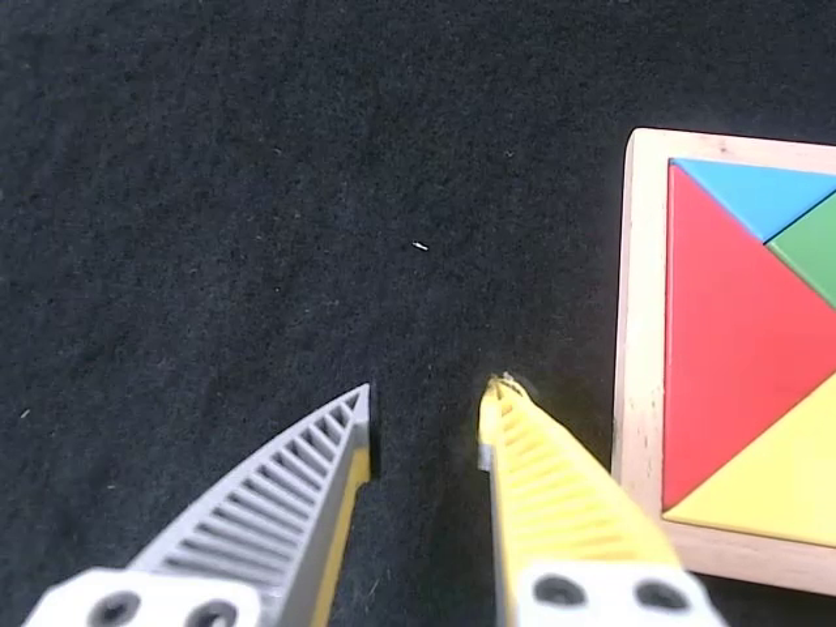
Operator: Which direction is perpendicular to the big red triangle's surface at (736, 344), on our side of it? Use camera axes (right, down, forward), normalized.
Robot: (-0.06, -0.33, -0.94)
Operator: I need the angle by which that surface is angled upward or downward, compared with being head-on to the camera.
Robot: 18° upward
